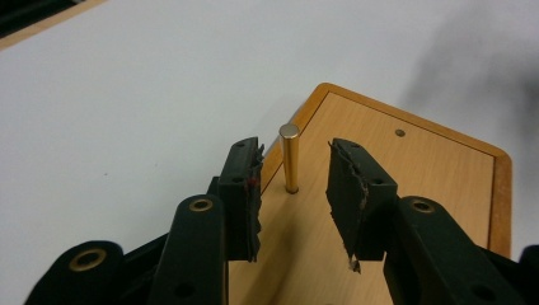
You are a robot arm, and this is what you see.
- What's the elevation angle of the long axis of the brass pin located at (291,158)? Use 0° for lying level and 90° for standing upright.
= 82 degrees.
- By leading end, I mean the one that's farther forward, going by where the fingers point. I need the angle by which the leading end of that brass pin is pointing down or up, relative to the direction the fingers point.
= 57 degrees down.
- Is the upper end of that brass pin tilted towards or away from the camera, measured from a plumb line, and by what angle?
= 3 degrees away.
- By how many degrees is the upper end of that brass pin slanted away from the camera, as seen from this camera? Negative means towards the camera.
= -53
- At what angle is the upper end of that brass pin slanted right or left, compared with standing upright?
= 8 degrees left.
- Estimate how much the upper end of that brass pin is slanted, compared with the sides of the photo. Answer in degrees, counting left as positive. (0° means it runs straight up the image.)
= 2
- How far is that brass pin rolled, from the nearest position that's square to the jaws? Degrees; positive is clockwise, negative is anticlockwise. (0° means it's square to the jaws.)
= -6
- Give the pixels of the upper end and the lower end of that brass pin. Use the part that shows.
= (289,123) and (292,193)
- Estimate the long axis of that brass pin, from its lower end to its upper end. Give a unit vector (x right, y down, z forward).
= [-0.08, -0.64, -0.76]
